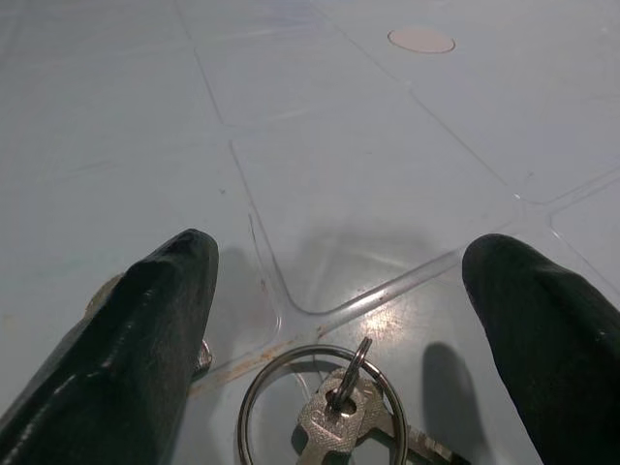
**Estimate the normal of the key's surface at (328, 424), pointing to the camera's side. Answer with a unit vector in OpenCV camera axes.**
(0.11, -0.74, -0.66)

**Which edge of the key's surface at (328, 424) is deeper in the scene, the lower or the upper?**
the upper edge

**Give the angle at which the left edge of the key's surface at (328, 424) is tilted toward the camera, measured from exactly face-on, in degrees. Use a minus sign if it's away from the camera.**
9

